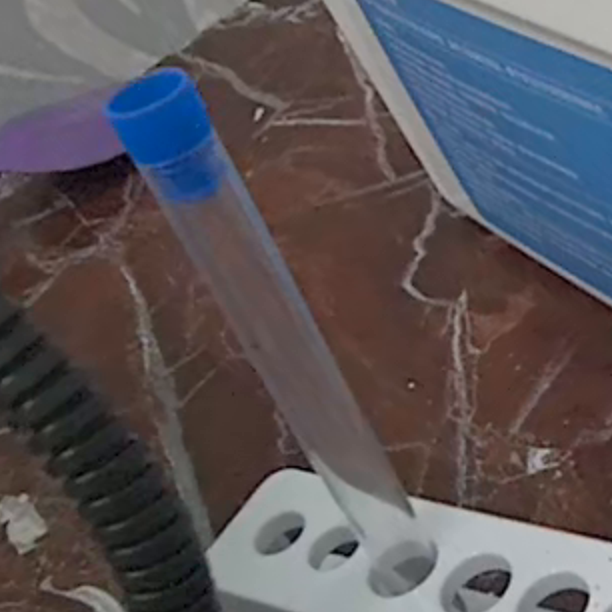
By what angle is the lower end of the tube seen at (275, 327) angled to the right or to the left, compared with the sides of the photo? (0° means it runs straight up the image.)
29° to the right
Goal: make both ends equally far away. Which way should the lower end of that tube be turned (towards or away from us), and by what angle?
Turn it 32° towards us
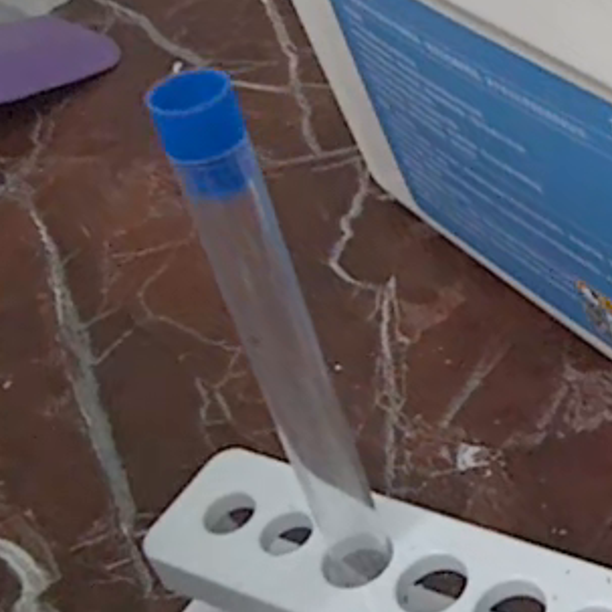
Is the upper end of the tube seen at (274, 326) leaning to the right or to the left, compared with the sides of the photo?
To the left
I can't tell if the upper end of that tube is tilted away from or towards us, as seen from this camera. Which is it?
Towards us
